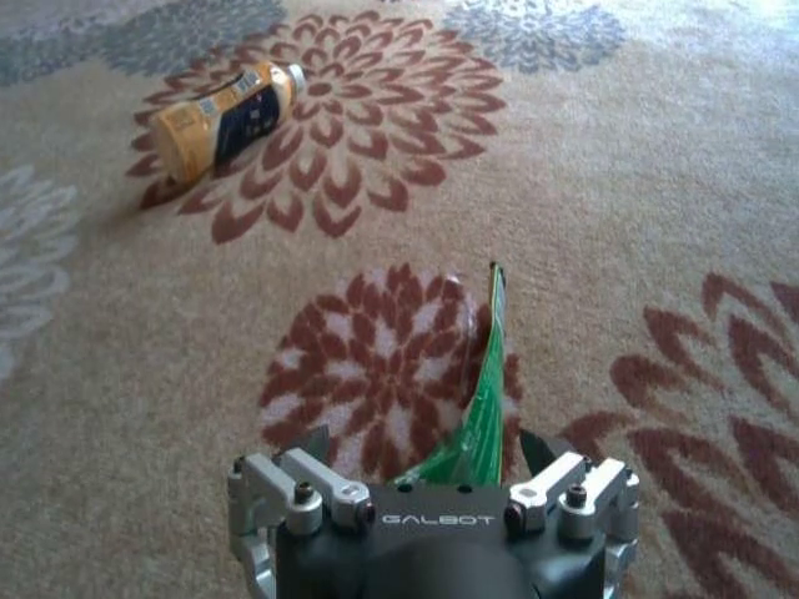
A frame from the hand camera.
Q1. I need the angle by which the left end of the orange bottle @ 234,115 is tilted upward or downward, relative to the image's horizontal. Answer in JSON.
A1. {"direction": "down", "degrees": 32}

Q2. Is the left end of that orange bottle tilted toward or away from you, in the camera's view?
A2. Toward.

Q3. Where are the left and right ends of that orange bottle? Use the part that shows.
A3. 162,160 and 303,73

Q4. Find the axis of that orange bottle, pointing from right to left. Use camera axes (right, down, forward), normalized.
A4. (-0.61, 0.57, -0.55)

